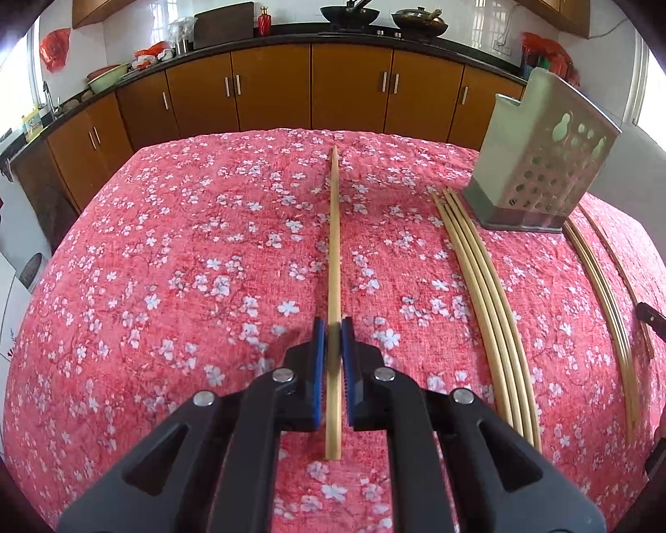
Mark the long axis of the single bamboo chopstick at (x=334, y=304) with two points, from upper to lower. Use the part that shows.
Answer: (x=334, y=146) and (x=333, y=460)
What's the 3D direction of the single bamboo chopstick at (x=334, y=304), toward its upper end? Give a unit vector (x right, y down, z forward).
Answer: x=0.01, y=-0.79, z=0.61
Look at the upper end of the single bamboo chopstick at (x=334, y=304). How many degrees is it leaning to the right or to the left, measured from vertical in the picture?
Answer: 0 degrees
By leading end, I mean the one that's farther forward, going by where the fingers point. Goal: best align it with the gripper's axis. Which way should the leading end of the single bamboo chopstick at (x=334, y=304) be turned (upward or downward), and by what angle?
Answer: turn it 36 degrees downward
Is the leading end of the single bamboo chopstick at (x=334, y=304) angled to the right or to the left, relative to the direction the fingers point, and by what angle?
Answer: 1 degree to the right
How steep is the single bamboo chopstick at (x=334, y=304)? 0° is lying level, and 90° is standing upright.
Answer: 0 degrees
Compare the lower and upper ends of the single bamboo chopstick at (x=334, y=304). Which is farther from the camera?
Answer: the upper end
